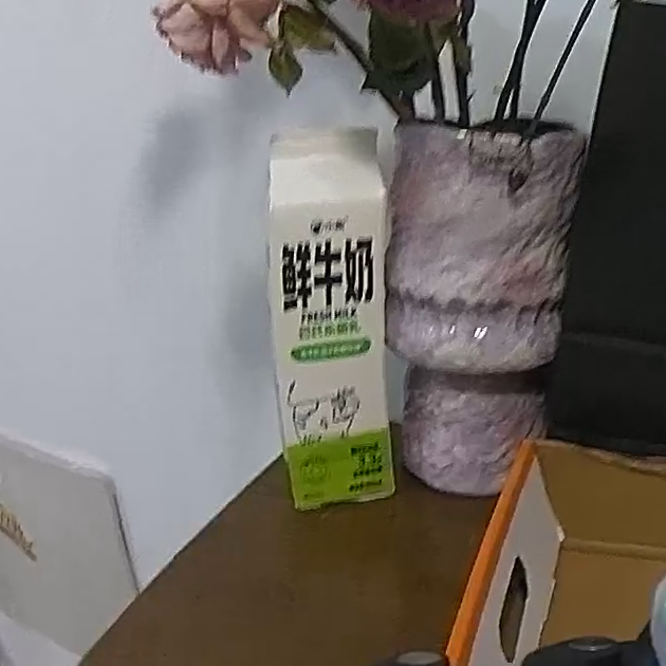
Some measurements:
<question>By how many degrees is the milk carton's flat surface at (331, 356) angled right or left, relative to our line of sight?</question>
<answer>6° right</answer>
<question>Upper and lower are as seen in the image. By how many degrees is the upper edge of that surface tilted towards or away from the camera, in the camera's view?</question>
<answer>20° towards</answer>
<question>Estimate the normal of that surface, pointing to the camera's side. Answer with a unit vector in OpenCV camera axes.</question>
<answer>[0.10, 0.31, -0.95]</answer>
